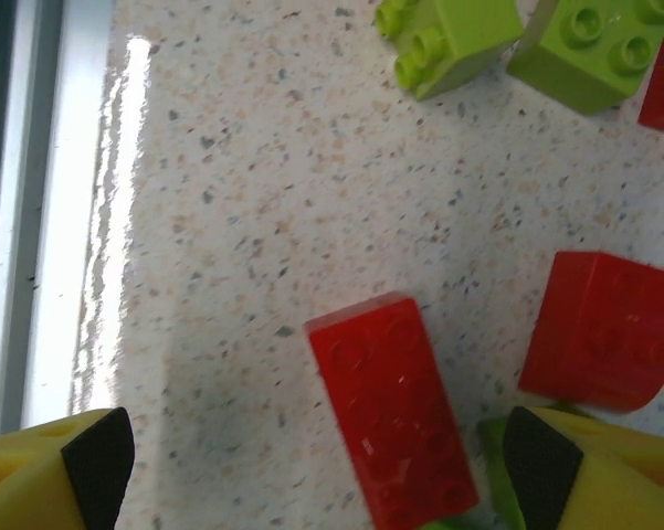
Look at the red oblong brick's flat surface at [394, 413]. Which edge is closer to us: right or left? left
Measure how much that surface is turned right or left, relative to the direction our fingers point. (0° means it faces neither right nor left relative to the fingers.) 8° right
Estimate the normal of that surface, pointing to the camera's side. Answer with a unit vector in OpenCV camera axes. (0.16, 0.00, -0.99)
